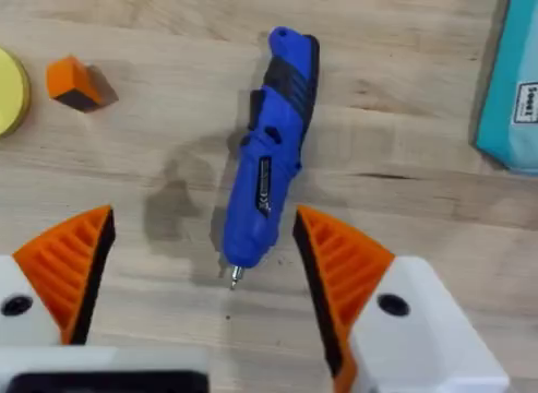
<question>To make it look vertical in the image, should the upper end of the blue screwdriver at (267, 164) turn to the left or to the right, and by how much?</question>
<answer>turn it 16 degrees left</answer>
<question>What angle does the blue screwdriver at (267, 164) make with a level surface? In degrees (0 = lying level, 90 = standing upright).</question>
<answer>3 degrees</answer>
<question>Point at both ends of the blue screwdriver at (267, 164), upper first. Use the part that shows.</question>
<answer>(304, 31) and (232, 288)</answer>
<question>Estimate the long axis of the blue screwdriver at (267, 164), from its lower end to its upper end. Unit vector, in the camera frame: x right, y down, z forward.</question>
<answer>x=0.27, y=-0.96, z=0.02</answer>
